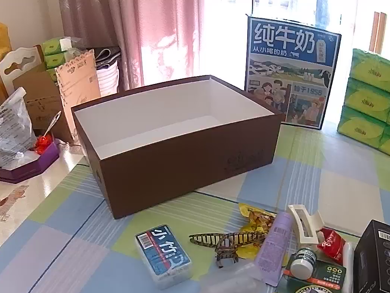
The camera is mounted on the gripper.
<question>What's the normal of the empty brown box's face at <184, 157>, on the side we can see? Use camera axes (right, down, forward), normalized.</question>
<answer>x=0.50, y=0.47, z=-0.73</answer>
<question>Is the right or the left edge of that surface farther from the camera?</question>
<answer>right</answer>
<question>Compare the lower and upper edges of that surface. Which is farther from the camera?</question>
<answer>lower</answer>
